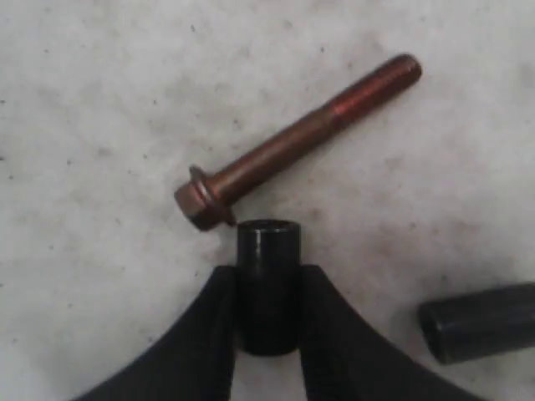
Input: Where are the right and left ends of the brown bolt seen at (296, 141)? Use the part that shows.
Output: (417, 60) and (185, 214)
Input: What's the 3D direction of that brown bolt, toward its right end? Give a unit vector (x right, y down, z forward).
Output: (0.83, -0.56, 0.03)
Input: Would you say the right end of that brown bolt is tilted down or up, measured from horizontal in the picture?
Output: Up
